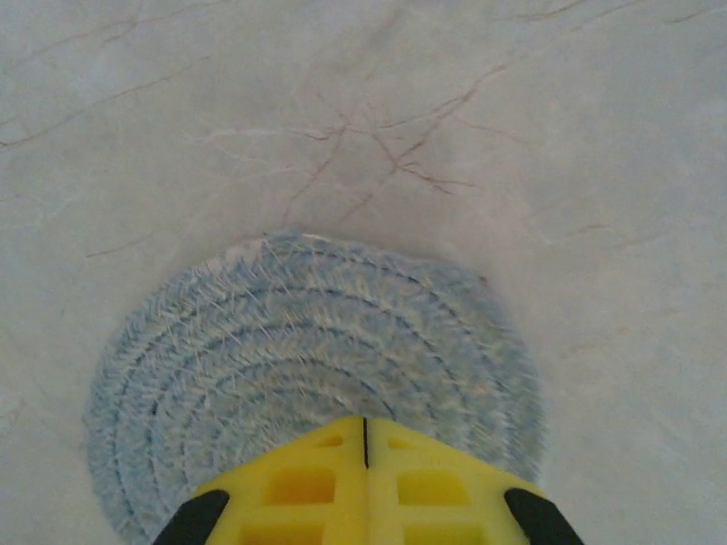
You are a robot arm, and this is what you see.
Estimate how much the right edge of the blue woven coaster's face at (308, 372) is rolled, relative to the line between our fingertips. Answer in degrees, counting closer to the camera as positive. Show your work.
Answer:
Normal (right, down, forward): [-0.03, 0.23, -0.97]
Line between the fingertips: [1.00, -0.01, 0.00]
Result: 2
